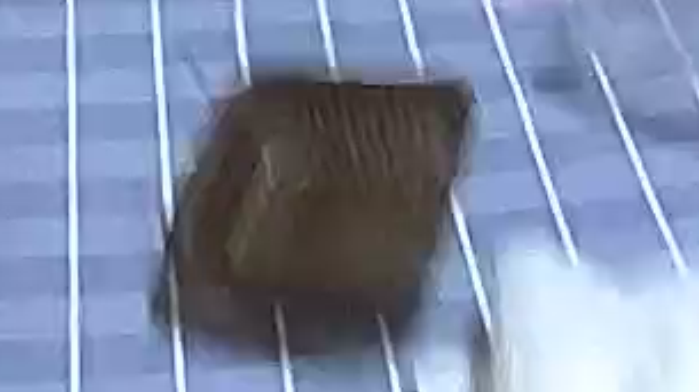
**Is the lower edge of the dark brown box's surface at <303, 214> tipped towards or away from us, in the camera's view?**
Towards

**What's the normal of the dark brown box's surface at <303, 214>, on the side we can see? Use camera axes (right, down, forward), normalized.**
x=-0.09, y=-0.47, z=-0.88

